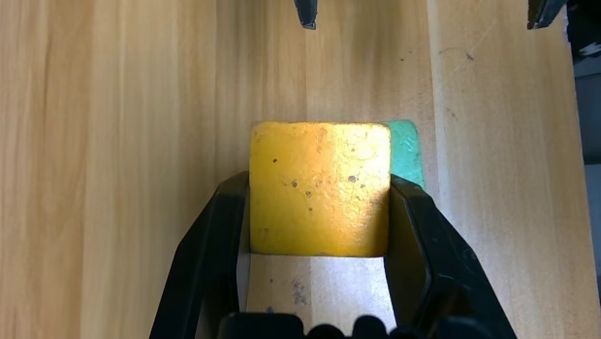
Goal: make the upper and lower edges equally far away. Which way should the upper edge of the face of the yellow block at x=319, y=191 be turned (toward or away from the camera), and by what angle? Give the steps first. Normal (right, down, forward): (-0.01, 0.02, -1.00)
Result: Turn it away from the camera by 5 deg.
